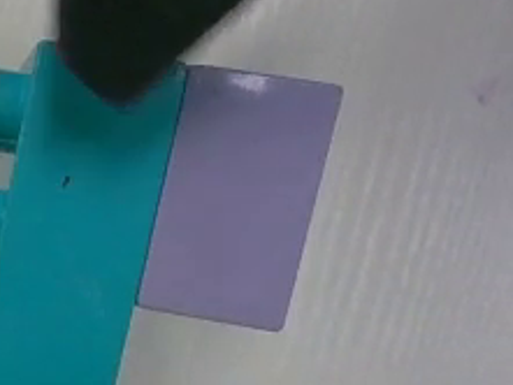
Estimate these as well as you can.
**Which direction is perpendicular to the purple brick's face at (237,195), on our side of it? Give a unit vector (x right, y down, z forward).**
[0.35, -0.05, -0.94]

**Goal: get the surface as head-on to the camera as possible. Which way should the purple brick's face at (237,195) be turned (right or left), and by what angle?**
Turn it left by 20 degrees.

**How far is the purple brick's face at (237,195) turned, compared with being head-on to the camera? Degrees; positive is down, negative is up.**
-3

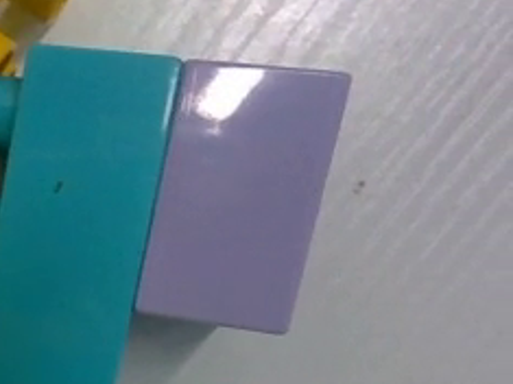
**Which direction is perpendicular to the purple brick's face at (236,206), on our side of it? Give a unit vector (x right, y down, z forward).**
[0.22, -0.05, -0.97]

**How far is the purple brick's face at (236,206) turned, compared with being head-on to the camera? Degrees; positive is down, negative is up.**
-2

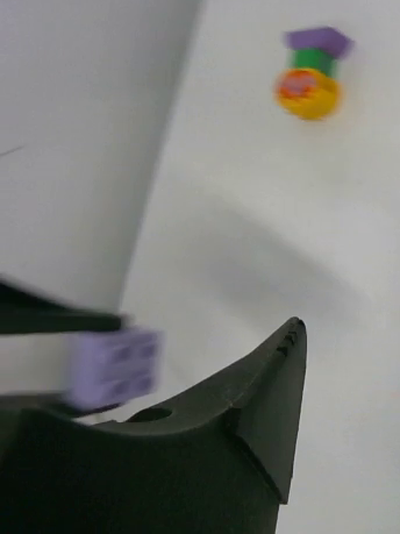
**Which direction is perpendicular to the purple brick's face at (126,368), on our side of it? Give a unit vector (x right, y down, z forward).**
[0.51, 0.14, -0.85]

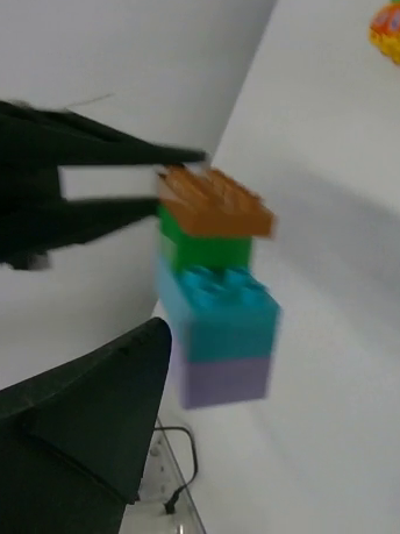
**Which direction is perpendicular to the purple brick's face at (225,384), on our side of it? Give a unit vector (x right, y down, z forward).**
[0.16, 0.42, -0.89]

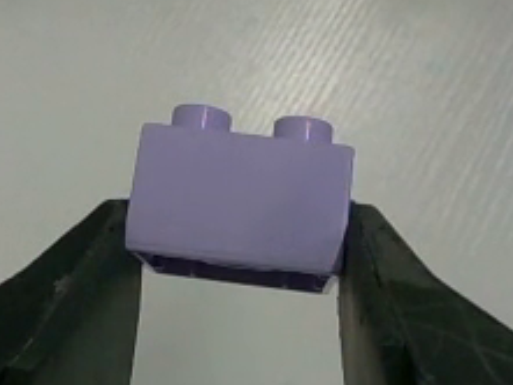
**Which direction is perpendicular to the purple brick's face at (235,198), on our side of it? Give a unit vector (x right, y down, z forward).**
[-0.01, -0.06, -1.00]

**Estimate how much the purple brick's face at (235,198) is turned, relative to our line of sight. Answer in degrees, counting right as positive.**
-2

